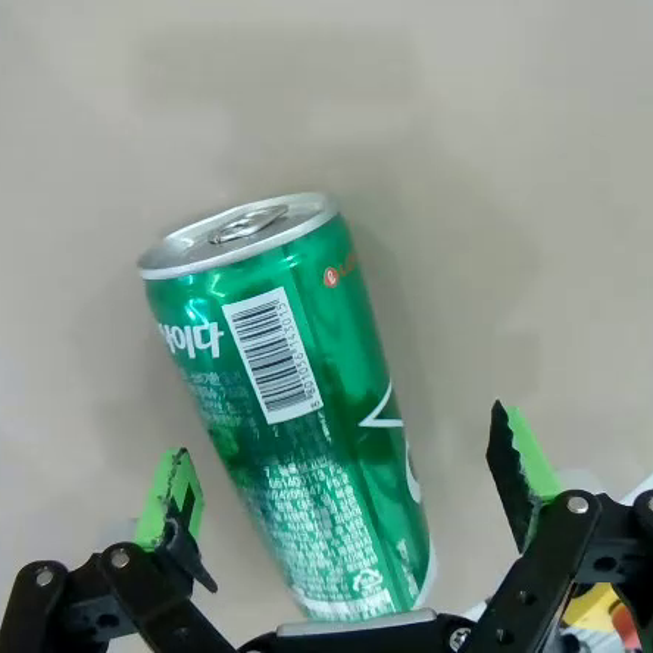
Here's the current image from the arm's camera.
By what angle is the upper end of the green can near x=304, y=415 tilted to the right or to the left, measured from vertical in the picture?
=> 22 degrees left.
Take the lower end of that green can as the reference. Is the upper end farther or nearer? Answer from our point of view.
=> Nearer.
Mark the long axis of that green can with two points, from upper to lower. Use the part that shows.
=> x=226, y=211 and x=387, y=618
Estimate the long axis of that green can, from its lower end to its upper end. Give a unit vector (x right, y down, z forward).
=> [-0.30, -0.88, -0.37]
